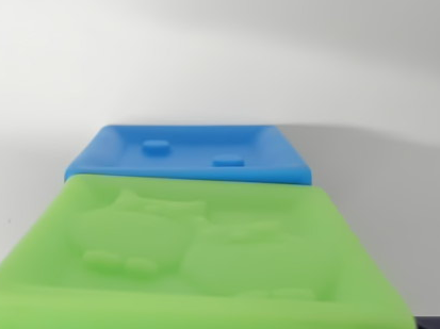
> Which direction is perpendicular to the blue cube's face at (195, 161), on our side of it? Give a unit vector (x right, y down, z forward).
[0.01, -0.97, -0.24]
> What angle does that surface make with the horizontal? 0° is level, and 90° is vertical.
90°
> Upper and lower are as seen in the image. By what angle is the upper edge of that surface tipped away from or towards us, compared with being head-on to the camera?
76° away
